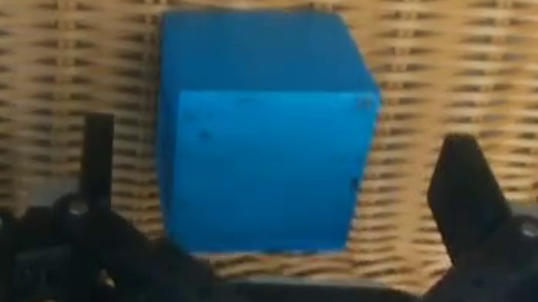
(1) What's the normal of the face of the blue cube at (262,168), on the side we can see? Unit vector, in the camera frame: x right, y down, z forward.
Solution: [0.16, 0.51, -0.84]
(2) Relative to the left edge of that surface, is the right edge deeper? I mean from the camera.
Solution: Yes
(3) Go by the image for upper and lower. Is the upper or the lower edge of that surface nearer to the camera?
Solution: The upper edge
